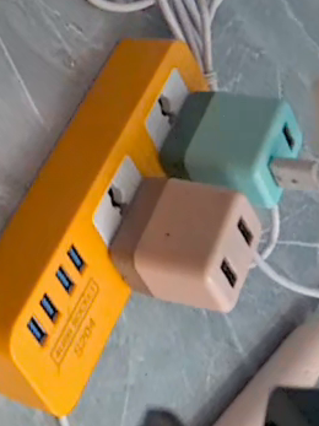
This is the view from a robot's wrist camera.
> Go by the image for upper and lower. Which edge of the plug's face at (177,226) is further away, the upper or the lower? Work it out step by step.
Normal (right, down, forward): (-0.39, -0.58, -0.72)
Result: The upper edge.
